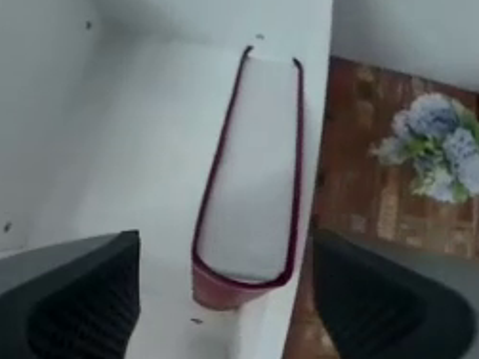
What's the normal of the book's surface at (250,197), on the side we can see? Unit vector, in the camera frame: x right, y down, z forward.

x=0.09, y=-0.42, z=-0.90

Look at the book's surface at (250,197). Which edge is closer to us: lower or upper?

Lower.

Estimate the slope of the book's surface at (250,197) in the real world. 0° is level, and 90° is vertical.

88°.

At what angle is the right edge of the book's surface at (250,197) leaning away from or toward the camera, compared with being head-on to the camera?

Away by 8°.

